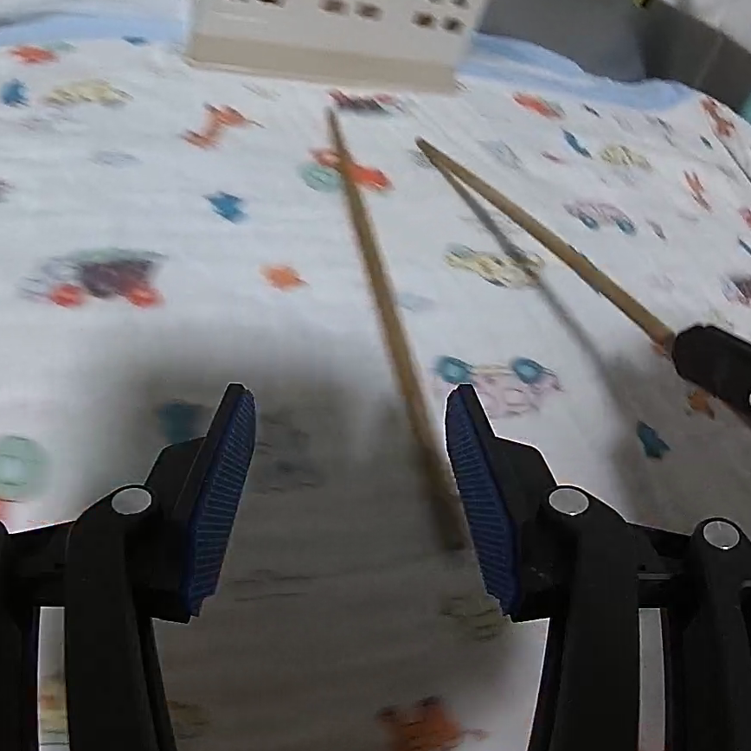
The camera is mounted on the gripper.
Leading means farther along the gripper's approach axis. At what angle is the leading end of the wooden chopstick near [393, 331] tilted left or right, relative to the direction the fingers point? Left by 12 deg.
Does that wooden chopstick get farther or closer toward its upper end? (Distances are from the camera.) Farther.
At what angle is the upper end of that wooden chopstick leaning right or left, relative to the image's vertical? Left by 16 deg.
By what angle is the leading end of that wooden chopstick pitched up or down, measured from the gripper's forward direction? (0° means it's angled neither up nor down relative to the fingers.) Up by 32 deg.
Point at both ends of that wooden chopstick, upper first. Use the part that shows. [327, 111] and [456, 550]
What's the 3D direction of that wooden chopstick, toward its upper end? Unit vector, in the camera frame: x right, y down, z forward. x=-0.21, y=-0.85, z=0.49
